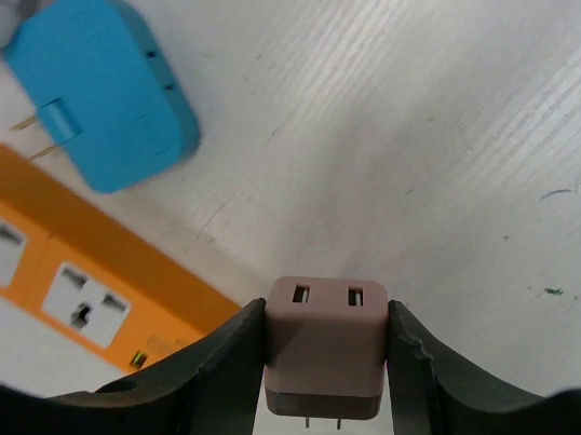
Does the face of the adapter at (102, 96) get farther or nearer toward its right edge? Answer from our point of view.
nearer
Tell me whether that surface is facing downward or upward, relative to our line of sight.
down
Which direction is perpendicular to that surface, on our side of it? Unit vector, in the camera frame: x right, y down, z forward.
(-0.26, 0.35, -0.90)
